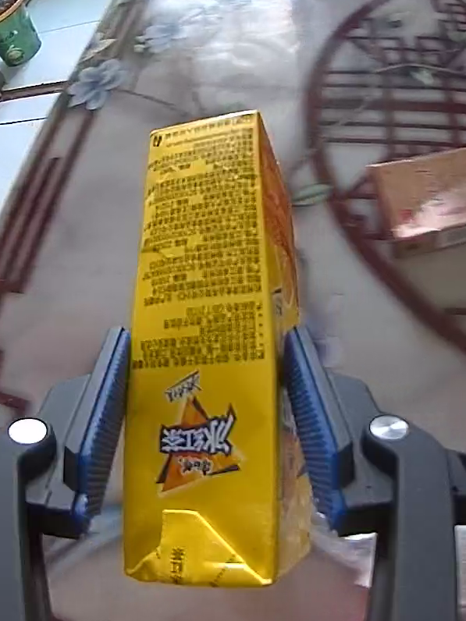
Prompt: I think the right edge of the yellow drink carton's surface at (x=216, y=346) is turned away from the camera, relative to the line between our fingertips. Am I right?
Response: No.

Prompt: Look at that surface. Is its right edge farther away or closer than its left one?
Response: Closer.

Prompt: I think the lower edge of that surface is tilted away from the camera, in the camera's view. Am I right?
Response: No.

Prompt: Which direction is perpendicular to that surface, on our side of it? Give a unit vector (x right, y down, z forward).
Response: x=-0.25, y=-0.36, z=-0.90

